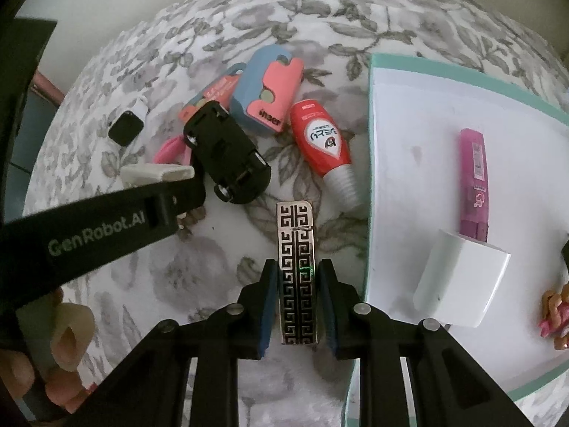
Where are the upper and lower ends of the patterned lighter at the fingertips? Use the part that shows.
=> (296, 200) and (297, 344)
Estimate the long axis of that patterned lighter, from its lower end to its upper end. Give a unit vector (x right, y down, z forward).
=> [0.01, -0.96, 0.29]
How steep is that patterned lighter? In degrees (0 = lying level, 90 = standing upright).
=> 4 deg
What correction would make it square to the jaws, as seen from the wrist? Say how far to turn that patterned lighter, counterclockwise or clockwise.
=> turn it 1 deg clockwise
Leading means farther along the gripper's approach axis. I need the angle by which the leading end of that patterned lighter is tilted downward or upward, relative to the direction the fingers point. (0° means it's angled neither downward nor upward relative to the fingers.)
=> 57 deg upward
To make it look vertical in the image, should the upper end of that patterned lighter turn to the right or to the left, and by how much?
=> 0 deg
